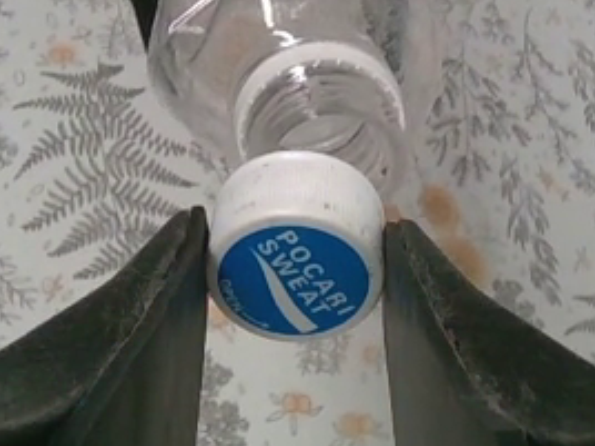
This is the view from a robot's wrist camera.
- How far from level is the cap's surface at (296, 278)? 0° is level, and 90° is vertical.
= 61°.
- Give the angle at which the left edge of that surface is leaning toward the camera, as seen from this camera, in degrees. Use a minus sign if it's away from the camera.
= 1
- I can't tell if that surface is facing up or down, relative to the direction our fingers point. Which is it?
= Up.
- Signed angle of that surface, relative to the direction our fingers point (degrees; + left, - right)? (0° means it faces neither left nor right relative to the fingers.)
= -2
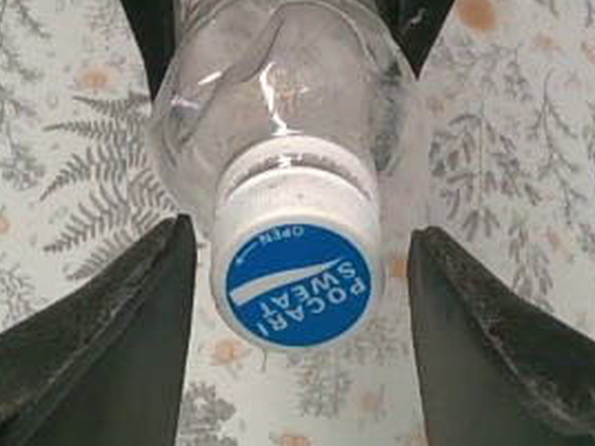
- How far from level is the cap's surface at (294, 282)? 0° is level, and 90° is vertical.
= 53°.
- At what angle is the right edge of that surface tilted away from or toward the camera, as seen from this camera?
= 2° away.
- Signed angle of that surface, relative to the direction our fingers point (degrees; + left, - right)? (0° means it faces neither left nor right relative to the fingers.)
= -3
